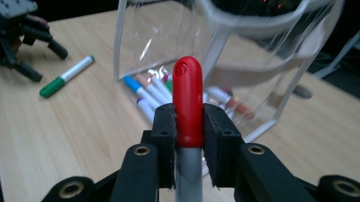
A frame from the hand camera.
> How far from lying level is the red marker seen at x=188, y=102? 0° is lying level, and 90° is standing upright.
36 degrees
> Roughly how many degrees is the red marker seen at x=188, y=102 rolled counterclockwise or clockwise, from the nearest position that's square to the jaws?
3 degrees counterclockwise
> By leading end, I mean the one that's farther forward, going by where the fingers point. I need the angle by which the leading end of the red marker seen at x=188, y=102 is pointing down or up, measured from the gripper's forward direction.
65 degrees up
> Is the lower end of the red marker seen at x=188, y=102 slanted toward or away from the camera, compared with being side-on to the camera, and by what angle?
8 degrees toward
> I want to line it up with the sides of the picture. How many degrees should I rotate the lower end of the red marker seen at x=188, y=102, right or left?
Turn it 3 degrees left
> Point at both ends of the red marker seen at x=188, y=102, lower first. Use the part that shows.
x=190, y=147 and x=185, y=56
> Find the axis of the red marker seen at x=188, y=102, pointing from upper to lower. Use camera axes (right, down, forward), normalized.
[0.05, 0.99, -0.14]
